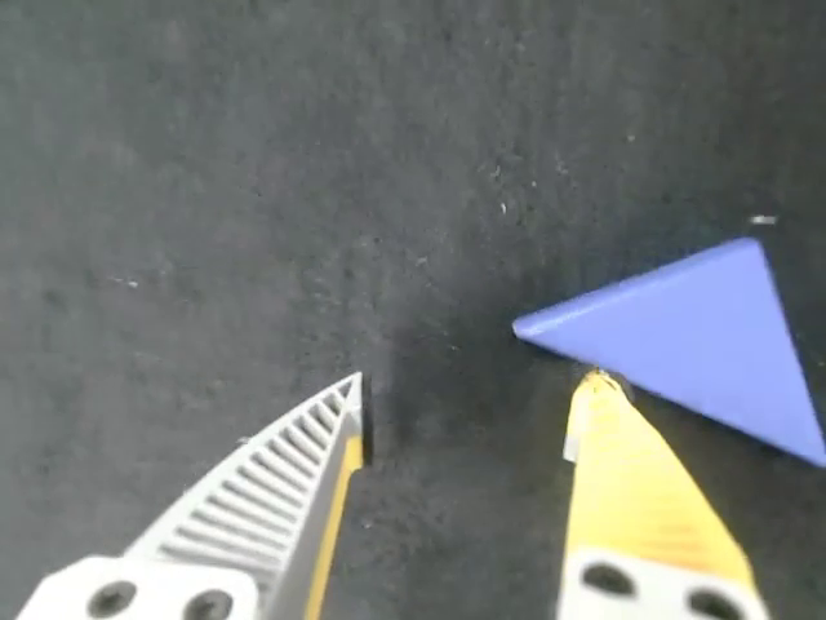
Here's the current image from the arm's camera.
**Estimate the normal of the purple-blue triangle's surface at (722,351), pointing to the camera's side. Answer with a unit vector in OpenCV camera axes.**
x=-0.10, y=0.22, z=-0.97

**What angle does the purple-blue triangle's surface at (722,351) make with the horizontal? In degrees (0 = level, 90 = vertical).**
5 deg.

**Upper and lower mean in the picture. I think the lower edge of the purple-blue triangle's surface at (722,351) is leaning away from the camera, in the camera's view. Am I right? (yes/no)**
Yes.

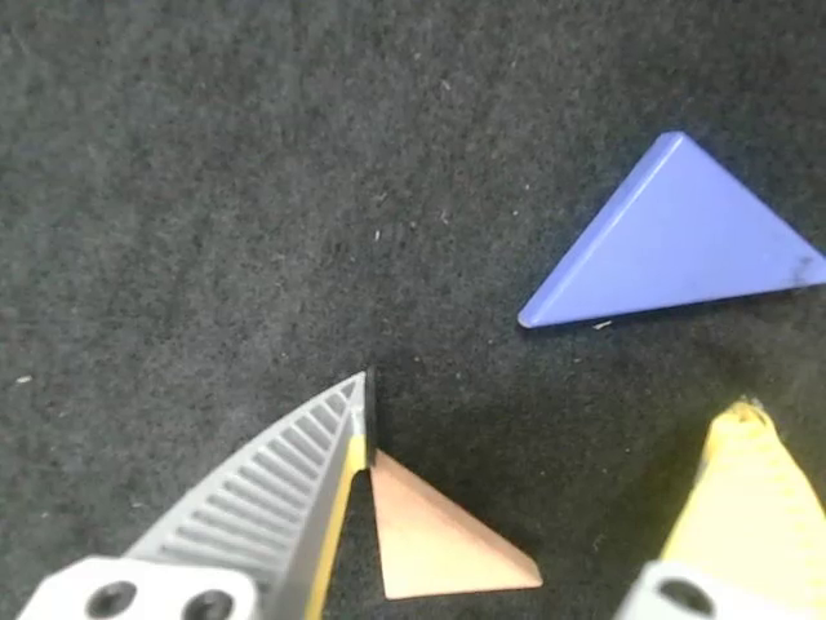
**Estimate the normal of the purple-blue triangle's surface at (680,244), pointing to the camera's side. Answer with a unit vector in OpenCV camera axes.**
x=0.10, y=0.23, z=-0.97

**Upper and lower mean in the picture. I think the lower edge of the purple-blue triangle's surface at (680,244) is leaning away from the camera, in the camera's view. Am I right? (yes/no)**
Yes.

